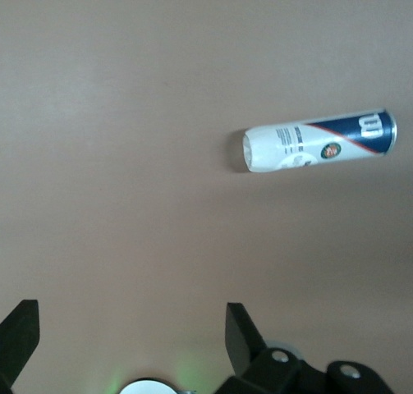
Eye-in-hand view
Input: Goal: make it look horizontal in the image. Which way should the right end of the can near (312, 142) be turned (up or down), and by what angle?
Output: Turn it down by 9 degrees
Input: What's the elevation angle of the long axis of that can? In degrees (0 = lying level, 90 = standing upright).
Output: 0 degrees
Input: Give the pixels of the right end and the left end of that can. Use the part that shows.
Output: (396, 130) and (243, 153)
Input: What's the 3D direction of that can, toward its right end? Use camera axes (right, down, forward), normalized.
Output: (0.99, -0.14, 0.06)
